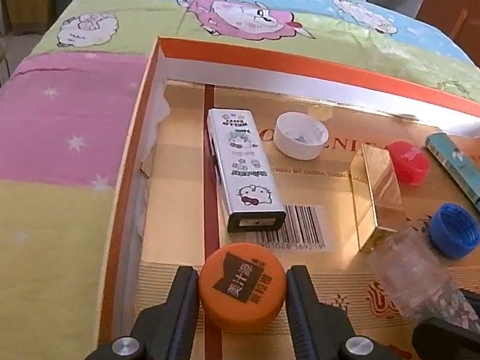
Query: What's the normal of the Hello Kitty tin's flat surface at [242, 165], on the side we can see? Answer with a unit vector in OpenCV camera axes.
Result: x=0.18, y=-0.71, z=-0.68
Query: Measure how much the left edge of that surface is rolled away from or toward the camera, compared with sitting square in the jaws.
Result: Toward the camera by 10°
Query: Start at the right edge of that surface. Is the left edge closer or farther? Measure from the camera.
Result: Closer
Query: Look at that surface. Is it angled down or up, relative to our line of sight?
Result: Up
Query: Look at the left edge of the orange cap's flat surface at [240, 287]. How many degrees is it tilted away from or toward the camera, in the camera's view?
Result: Toward the camera by 2°
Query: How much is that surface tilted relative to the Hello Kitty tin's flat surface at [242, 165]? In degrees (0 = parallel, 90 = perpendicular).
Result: 13°
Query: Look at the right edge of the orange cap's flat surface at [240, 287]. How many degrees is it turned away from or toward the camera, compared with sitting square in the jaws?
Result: Away from the camera by 2°
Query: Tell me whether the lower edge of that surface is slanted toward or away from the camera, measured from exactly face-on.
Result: Toward the camera
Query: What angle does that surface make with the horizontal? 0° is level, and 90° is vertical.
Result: 12°
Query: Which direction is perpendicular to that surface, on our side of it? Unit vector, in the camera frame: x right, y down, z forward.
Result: x=0.04, y=-0.58, z=-0.82
